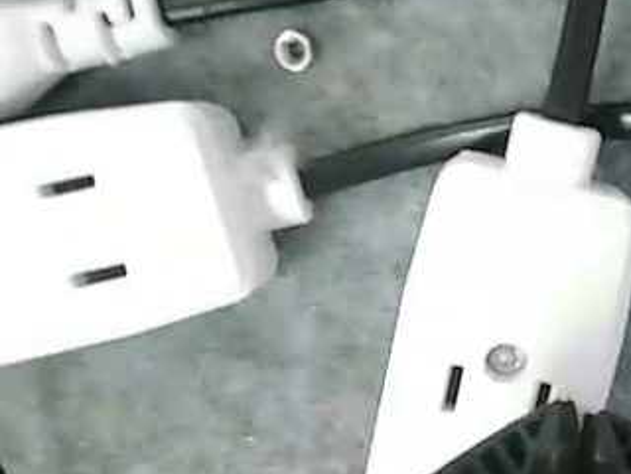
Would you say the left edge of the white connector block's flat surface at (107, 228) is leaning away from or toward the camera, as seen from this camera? away from the camera
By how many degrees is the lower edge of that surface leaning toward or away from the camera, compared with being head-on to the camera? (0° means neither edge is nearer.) 5° away from the camera
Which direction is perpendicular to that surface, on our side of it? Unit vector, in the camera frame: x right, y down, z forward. x=-0.19, y=0.08, z=-0.98
